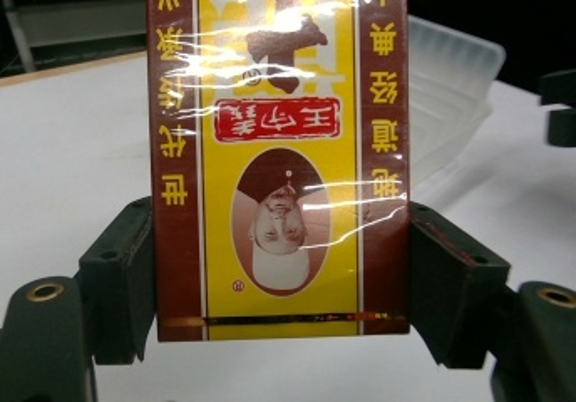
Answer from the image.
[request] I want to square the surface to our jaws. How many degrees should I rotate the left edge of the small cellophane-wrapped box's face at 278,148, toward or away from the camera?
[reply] 0°
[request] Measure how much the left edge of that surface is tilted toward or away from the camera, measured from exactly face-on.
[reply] 7° toward
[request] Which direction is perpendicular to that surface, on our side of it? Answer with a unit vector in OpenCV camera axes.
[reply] x=0.14, y=0.13, z=-0.98
